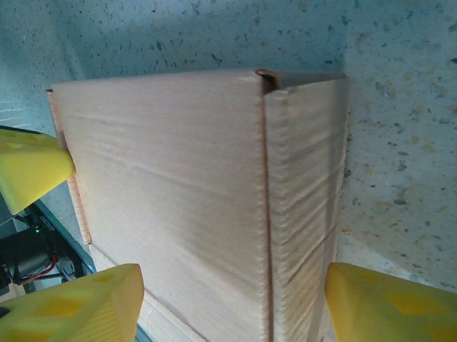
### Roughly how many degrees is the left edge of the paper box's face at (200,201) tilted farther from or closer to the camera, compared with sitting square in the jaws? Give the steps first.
Normal (right, down, forward): (-0.66, 0.28, -0.70)
Line between the fingertips: (1.00, -0.01, -0.01)
Result: Farther from the camera by 41 degrees

